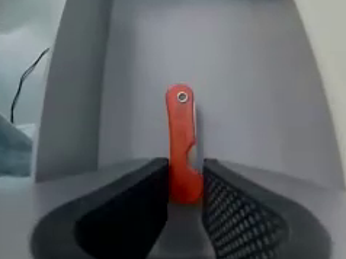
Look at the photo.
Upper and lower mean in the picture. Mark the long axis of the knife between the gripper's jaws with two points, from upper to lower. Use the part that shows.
(180,84) and (185,205)
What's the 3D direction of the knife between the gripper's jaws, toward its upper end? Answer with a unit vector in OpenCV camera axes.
x=-0.03, y=-0.99, z=0.11
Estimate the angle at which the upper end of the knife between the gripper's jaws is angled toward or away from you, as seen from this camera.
away from me by 3 deg
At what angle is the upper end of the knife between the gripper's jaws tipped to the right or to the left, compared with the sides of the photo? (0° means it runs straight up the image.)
to the left by 2 deg
